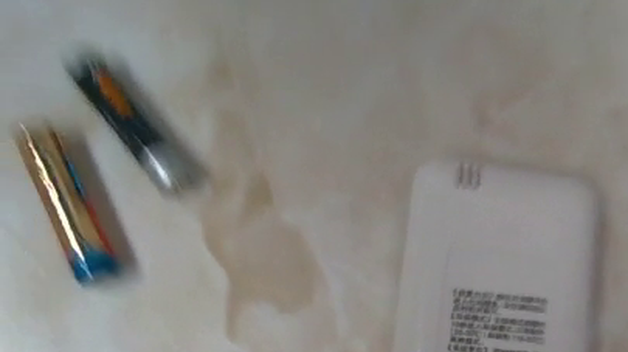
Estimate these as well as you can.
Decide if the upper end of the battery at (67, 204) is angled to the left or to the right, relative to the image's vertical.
To the left.
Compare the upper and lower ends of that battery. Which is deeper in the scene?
The upper end.
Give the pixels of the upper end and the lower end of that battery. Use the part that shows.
(28, 123) and (103, 278)
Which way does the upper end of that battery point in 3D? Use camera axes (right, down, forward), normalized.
[-0.41, -0.85, 0.34]
